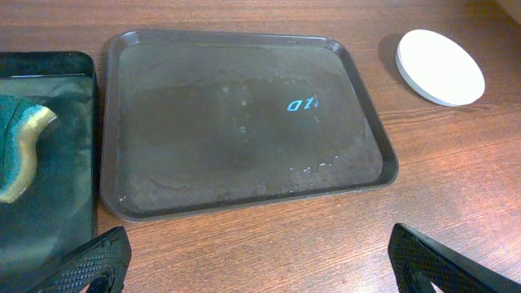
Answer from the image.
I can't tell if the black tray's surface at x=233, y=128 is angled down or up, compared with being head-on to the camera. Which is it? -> up
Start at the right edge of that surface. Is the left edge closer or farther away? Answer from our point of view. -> closer
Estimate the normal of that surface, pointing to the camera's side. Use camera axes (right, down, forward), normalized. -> (0.22, -0.46, -0.86)
